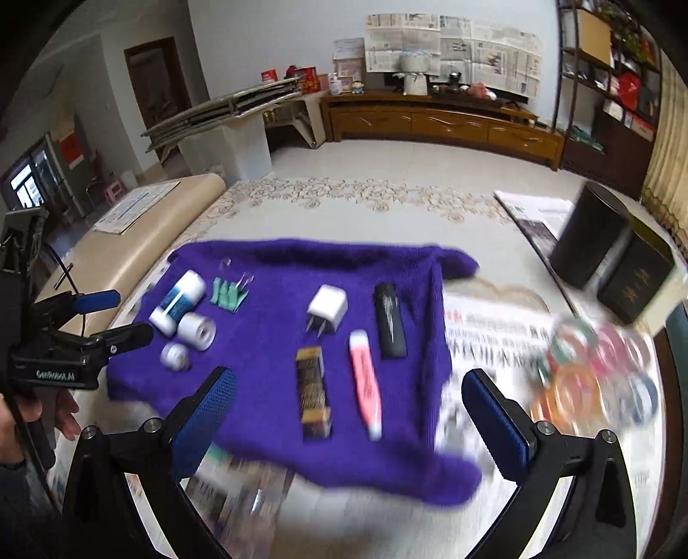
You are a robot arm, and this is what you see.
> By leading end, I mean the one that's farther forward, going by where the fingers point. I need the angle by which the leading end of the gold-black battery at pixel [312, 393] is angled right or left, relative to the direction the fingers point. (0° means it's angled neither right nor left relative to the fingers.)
10 deg left.
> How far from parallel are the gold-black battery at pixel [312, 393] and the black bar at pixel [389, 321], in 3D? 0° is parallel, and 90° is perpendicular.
6 deg.
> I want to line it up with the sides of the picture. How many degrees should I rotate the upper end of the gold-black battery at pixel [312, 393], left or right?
Turn it 5 deg right.
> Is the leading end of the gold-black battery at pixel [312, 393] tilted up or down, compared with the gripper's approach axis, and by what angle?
34 deg up.
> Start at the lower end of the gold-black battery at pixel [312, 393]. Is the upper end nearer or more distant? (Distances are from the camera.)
More distant.
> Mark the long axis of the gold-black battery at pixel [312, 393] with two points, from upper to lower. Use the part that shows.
[308, 346] and [317, 439]
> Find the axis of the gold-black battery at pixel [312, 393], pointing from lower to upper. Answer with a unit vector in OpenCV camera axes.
[-0.13, -0.71, 0.69]
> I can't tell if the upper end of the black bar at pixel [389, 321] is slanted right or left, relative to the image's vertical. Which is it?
Left.
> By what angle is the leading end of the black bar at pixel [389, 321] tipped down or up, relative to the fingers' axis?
36 deg up.
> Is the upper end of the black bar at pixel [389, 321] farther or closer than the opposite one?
Farther.
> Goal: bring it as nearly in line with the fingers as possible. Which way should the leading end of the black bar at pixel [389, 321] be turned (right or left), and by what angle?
Turn it 4 deg right.
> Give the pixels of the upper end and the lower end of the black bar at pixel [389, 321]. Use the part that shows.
[383, 282] and [395, 359]
